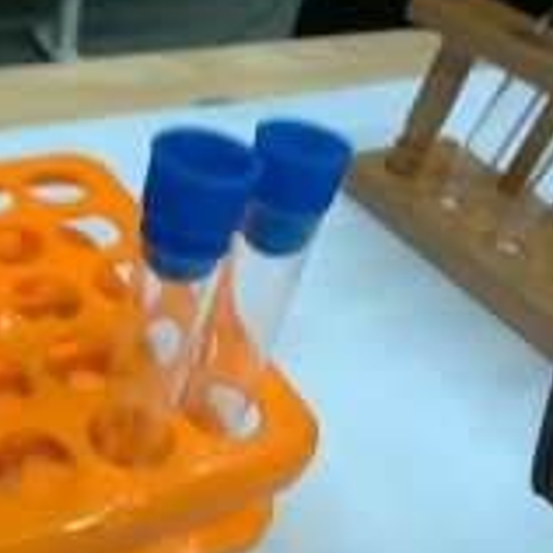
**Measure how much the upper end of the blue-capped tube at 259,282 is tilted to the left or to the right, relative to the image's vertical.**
to the right by 20 degrees

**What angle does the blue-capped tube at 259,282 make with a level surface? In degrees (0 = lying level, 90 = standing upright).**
90 degrees

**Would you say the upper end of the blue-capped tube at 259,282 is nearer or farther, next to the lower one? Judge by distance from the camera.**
nearer

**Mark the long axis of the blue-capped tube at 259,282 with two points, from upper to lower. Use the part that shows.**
316,125 and 203,431

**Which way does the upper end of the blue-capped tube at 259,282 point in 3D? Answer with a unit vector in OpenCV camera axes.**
x=0.28, y=-0.76, z=-0.59

